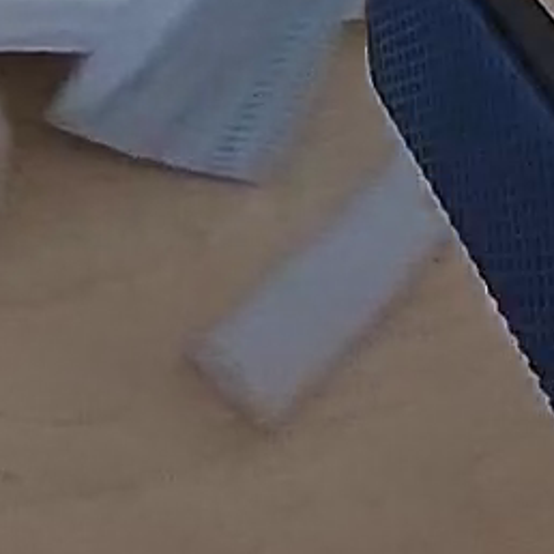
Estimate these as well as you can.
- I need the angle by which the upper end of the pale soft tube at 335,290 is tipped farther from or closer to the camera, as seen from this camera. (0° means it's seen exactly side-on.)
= 34° farther from the camera
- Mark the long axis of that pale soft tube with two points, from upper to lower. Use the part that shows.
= 438,171 and 226,402
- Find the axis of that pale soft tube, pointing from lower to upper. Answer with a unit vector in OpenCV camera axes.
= [0.58, -0.61, 0.54]
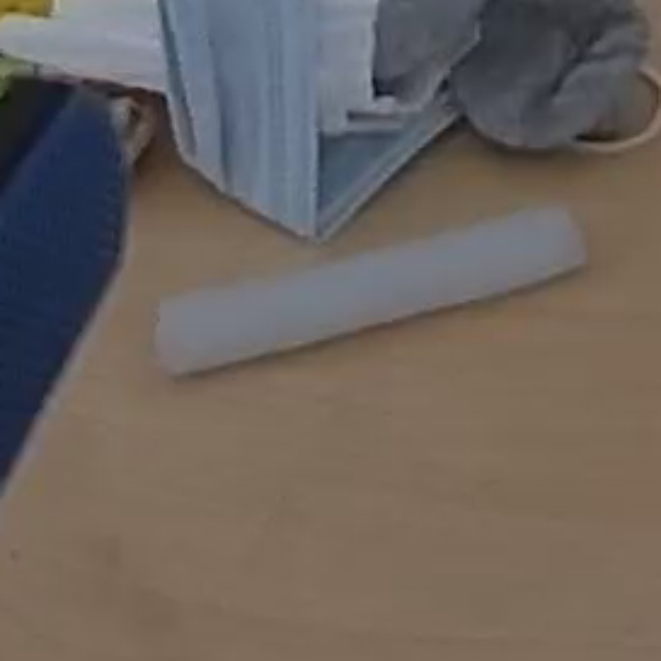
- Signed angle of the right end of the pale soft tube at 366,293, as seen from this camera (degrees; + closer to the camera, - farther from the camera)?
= 1
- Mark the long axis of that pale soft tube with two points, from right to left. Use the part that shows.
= 581,236 and 150,342
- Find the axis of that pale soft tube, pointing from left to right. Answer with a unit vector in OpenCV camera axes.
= [0.96, -0.26, -0.04]
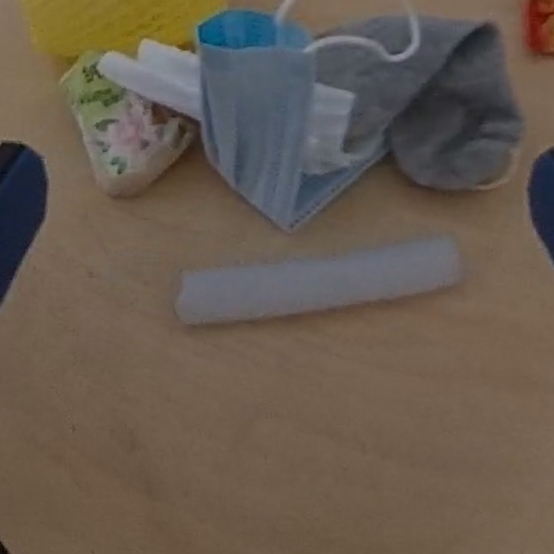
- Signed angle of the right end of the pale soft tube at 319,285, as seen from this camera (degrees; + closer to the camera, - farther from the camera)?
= 1
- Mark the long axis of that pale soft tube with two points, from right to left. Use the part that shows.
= 461,256 and 175,303
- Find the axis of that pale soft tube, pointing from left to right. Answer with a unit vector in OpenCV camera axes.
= [0.99, -0.15, -0.08]
